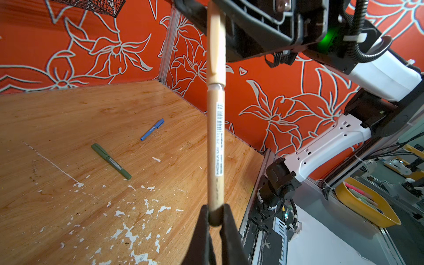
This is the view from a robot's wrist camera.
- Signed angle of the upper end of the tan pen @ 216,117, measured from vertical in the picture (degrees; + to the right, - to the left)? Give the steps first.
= Ends: upper 216,0; lower 216,226
Result: 0
